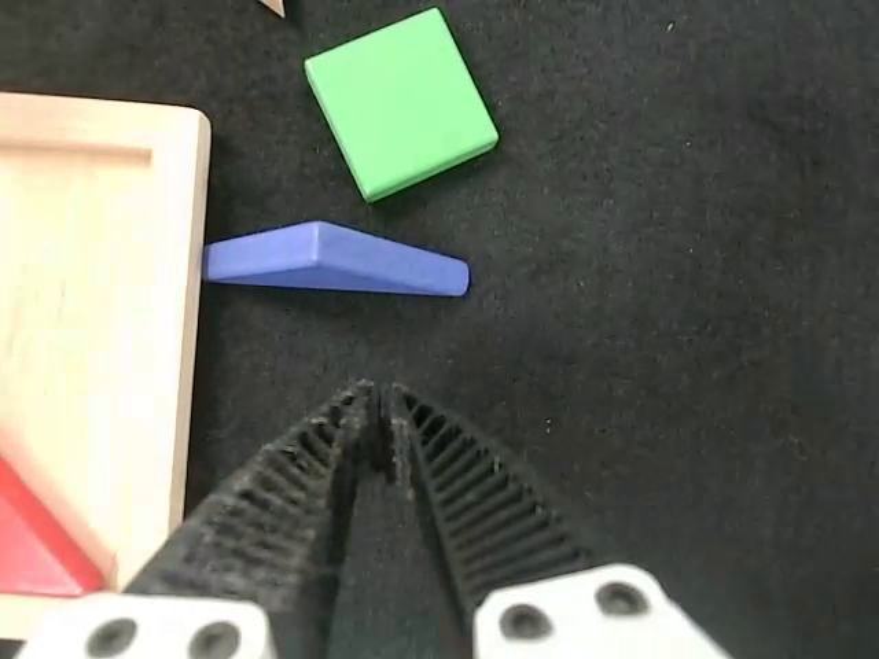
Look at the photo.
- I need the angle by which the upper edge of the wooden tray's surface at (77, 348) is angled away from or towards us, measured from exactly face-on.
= away by 2 degrees
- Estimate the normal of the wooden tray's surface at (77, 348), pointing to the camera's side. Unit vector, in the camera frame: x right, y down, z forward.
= [0.06, -0.05, -1.00]
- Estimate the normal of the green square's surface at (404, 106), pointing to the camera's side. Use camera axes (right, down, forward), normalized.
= [0.09, -0.02, -1.00]
